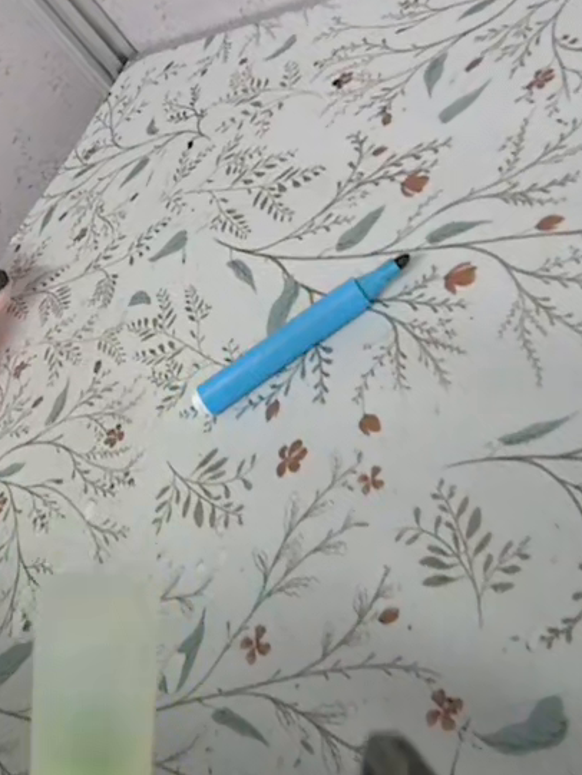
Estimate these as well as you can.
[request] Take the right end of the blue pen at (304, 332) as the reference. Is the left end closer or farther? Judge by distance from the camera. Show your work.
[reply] Ends: left (202, 405); right (410, 257)
Axis, right to left (right, down, forward): x=-0.81, y=0.54, z=0.23
Result: Farther.
